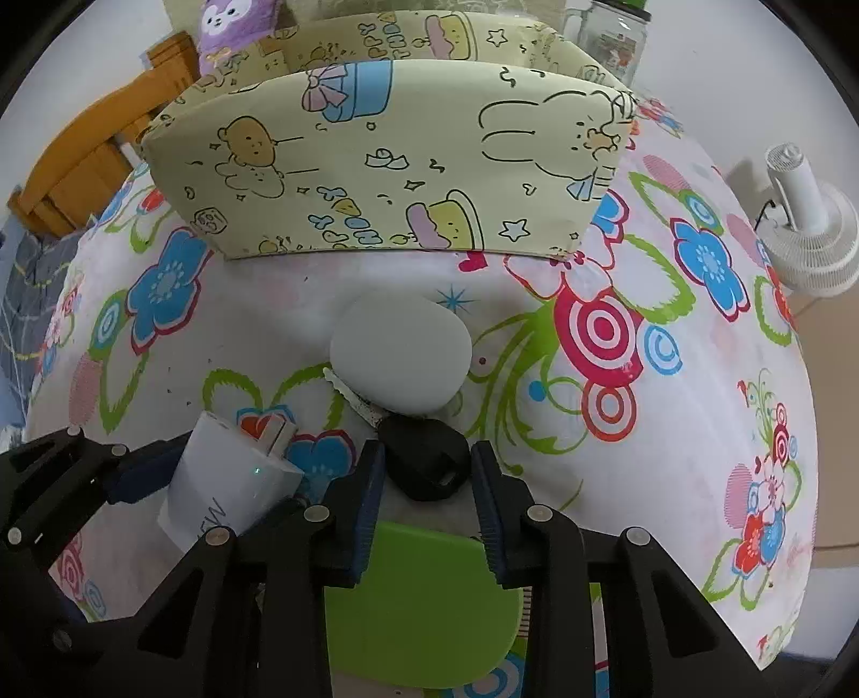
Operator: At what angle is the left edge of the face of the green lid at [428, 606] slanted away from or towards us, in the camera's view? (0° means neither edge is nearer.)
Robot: 1 deg away
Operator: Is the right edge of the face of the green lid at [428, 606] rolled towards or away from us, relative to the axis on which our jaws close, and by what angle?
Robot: 1 deg towards
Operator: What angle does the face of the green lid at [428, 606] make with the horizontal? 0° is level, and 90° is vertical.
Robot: 1 deg
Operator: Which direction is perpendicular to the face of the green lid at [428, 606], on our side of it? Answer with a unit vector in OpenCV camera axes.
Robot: x=-0.01, y=-0.39, z=-0.92
